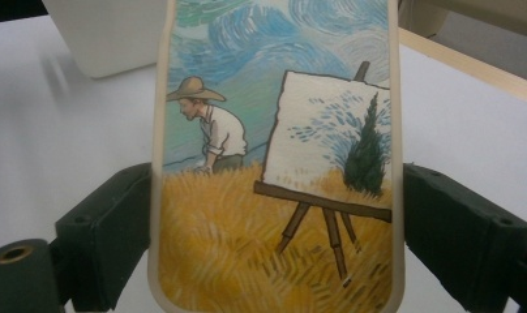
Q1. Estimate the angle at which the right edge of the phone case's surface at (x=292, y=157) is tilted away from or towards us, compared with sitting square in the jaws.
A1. 0 degrees

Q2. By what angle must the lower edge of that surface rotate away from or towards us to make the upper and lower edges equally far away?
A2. turn it 6 degrees away from us

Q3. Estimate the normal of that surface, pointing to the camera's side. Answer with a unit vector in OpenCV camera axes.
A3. x=0.06, y=-0.10, z=-0.99

